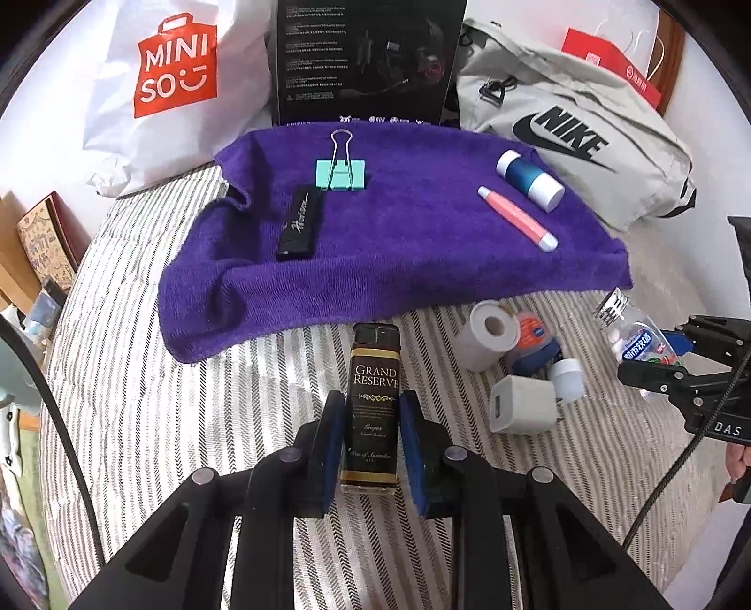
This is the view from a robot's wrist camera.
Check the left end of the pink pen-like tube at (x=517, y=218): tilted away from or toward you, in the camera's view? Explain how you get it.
Ends: left (x=478, y=188); right (x=554, y=249)
Axis, right to left (right, down, forward): x=-0.62, y=-0.68, z=0.38
Result: away from me

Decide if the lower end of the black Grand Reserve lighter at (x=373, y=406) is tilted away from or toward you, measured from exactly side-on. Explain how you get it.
Ends: lower (x=366, y=489); upper (x=379, y=323)
Axis, upper to lower (right, down, forward): x=-0.07, y=0.82, z=-0.56
Result: toward me

